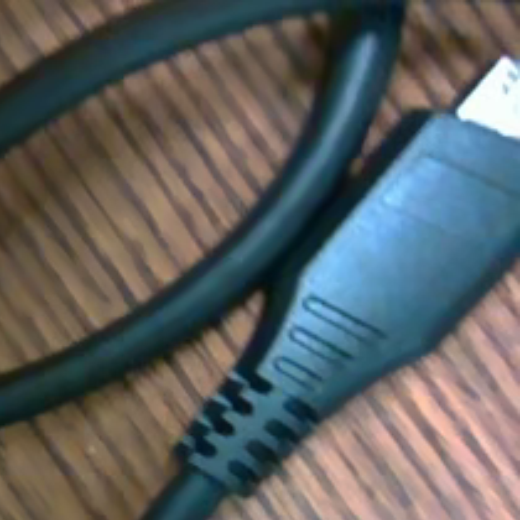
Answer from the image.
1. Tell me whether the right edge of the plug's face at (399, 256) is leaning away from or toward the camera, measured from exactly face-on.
Away from the camera.
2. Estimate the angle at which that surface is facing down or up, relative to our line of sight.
1 degree down.
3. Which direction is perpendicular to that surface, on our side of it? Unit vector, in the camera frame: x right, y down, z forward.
[0.29, 0.00, -0.96]
